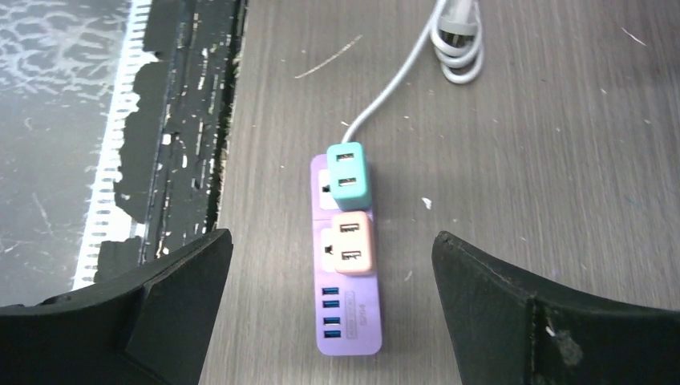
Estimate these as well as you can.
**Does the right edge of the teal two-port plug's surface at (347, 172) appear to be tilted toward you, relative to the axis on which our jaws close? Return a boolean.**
true

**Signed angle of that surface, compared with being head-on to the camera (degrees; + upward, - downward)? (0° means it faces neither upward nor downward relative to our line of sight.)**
18

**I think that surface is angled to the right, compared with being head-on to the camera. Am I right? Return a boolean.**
false

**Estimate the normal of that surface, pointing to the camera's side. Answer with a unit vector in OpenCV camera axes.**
x=-0.18, y=-0.25, z=-0.95

